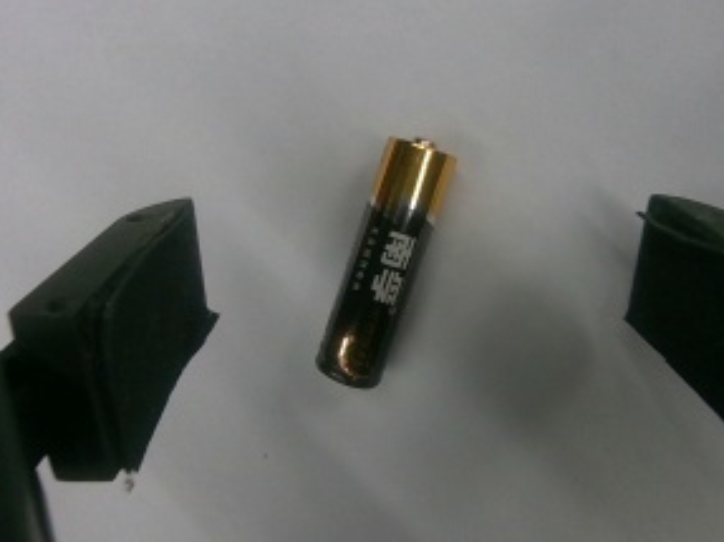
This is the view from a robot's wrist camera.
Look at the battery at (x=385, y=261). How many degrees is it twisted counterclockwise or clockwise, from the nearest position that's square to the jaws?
CW by 19°

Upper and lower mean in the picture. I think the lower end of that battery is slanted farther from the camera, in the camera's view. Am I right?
yes

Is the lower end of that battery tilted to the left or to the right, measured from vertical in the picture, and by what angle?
left by 20°

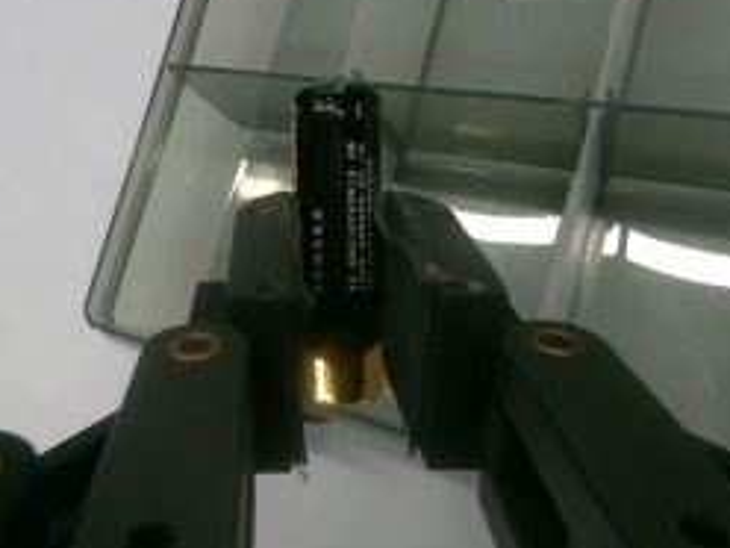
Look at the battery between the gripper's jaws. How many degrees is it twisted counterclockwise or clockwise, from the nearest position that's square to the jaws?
CCW by 4°

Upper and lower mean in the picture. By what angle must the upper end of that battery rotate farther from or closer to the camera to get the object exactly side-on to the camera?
turn it farther from the camera by 2°

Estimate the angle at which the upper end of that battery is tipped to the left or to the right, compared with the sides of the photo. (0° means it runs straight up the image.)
left by 3°

